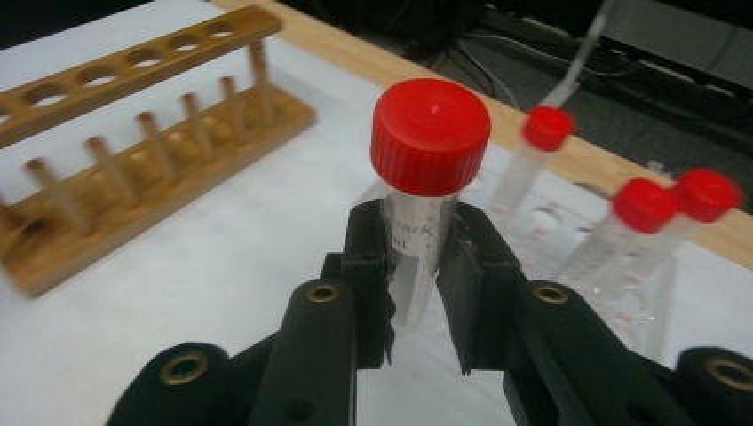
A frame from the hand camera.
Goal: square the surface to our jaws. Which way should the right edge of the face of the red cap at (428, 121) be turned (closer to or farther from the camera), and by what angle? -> Turn it 2 degrees closer to the camera
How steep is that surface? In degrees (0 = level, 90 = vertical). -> 7 degrees
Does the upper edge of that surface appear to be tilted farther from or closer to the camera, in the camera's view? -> Farther
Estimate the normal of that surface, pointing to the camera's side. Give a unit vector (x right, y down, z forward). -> x=0.04, y=-0.54, z=-0.84
